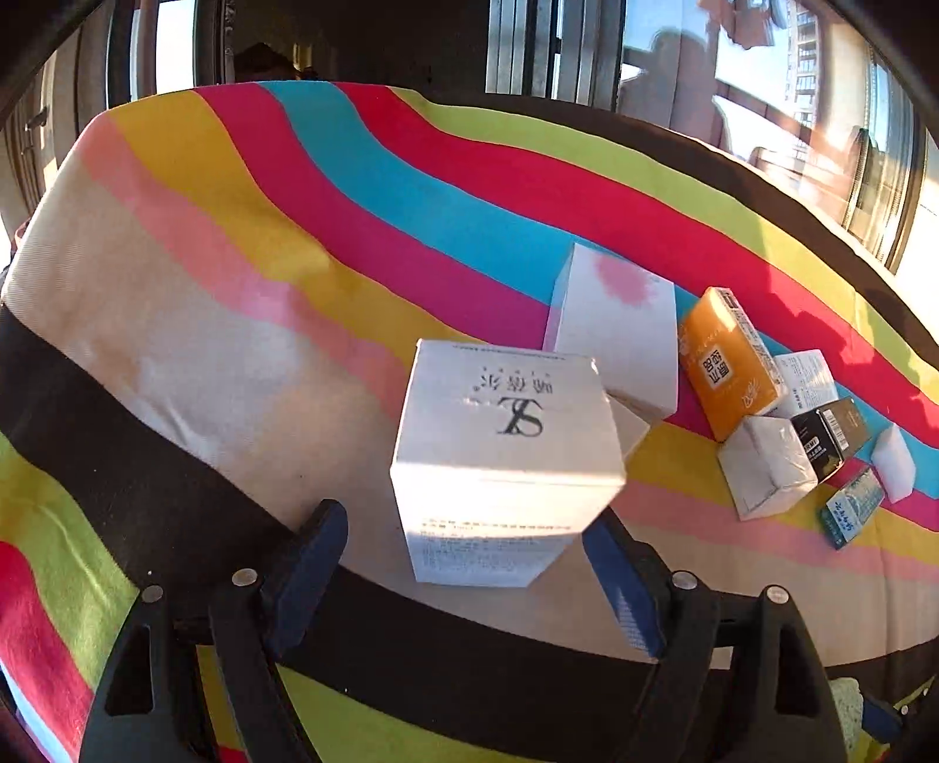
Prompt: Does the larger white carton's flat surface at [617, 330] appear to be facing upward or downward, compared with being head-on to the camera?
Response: Up.

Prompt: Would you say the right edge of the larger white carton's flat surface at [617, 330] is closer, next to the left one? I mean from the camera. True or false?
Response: False.

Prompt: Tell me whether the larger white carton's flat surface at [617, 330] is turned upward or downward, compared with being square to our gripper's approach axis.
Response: Up.

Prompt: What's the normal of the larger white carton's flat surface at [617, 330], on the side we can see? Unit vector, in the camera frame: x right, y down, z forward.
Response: x=0.09, y=-0.44, z=-0.89

